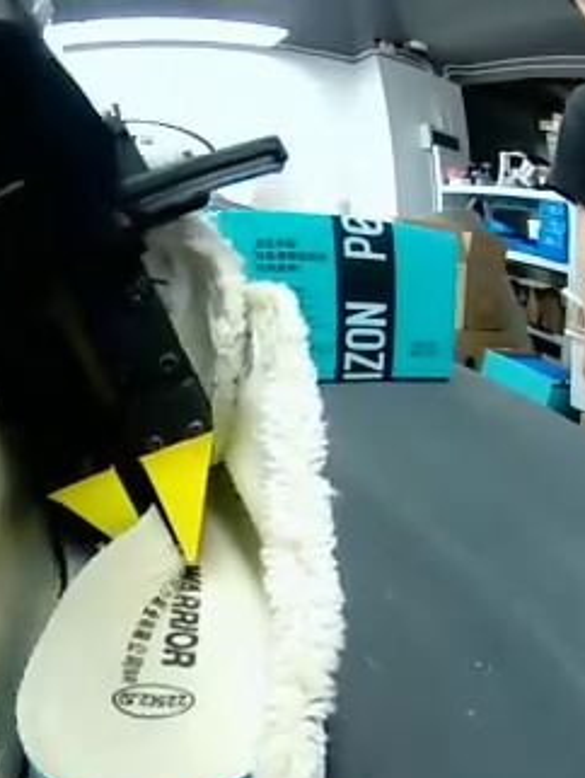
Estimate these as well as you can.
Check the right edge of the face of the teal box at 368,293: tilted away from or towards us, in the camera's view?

Away

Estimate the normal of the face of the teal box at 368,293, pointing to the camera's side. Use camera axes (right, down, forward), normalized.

(0.42, 0.25, -0.87)

